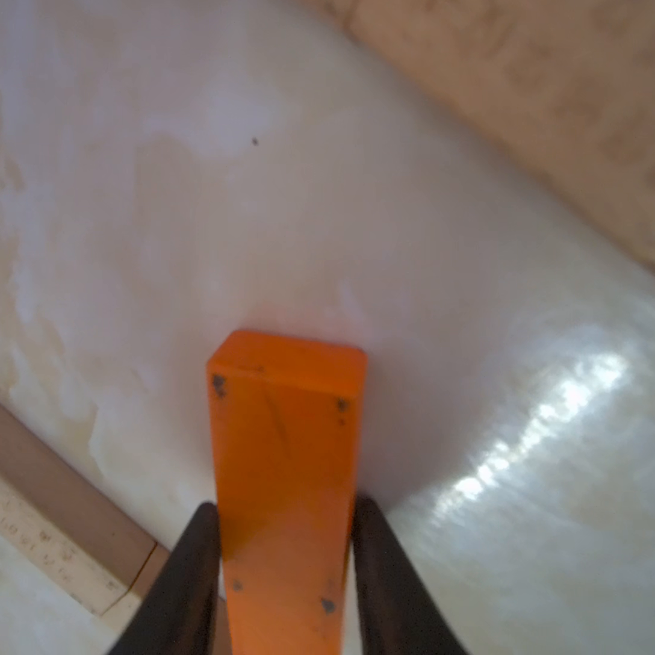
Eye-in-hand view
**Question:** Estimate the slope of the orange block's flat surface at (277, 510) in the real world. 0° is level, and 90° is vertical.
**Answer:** 2 degrees.

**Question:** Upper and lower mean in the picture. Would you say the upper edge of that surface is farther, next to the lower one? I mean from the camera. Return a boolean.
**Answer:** False

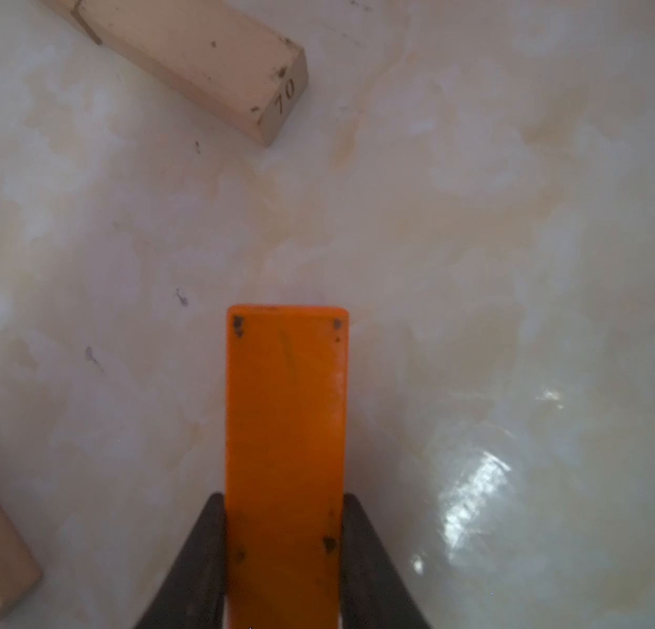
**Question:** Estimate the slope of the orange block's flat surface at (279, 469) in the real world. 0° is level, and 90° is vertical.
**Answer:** 11 degrees.

